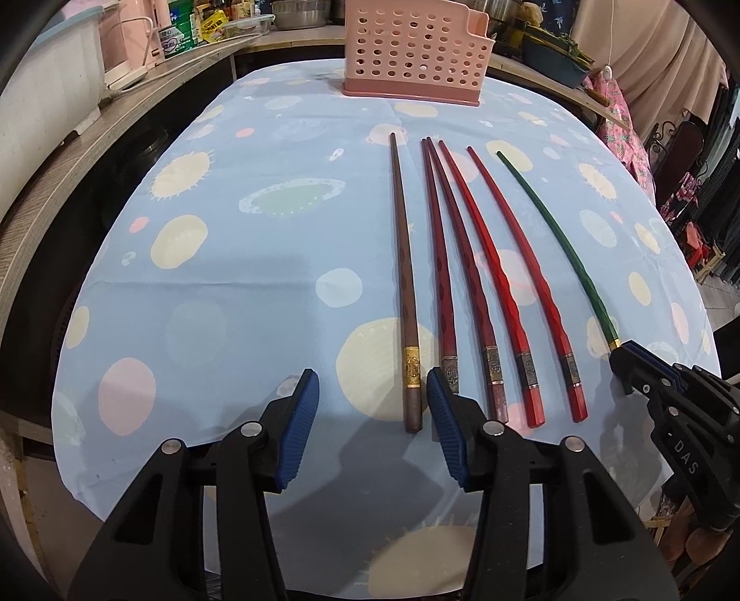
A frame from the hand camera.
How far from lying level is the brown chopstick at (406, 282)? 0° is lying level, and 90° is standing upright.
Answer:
0 degrees
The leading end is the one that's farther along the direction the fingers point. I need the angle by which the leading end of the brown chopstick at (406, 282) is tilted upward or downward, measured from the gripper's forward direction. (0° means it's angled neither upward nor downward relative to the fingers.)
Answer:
46 degrees up
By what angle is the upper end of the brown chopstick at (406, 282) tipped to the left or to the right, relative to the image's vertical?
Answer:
4 degrees left
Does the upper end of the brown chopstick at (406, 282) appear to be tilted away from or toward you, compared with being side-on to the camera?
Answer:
away
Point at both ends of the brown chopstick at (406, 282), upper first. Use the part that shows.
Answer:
(392, 133) and (413, 433)
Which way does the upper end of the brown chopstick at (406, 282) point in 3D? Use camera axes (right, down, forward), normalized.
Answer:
(0.01, -0.88, 0.48)
